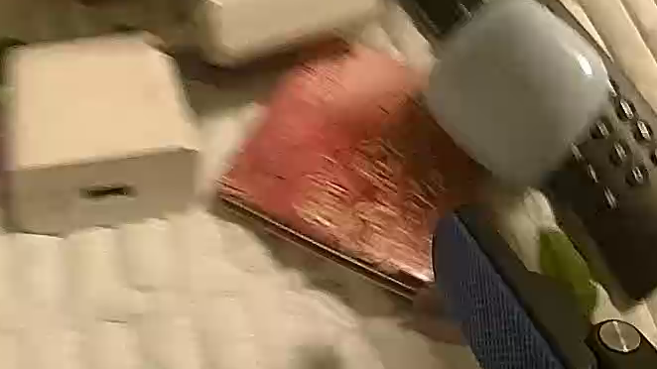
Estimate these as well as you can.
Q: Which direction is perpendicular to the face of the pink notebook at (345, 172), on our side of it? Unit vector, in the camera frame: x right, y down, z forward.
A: [0.14, -0.45, -0.88]
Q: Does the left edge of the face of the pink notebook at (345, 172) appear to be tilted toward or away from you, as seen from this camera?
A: Toward me
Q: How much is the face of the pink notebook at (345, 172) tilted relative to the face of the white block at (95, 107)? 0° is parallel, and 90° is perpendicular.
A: 9 degrees
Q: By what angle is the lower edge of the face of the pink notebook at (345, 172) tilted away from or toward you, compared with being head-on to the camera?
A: Toward me by 28 degrees
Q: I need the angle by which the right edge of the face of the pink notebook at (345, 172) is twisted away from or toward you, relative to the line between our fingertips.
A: Toward me by 3 degrees
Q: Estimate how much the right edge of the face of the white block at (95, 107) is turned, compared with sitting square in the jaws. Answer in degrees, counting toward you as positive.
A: 0
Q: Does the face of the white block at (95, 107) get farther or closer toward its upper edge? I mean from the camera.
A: Farther
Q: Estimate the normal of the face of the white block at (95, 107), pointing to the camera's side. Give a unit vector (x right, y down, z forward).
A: [0.16, -0.59, -0.79]
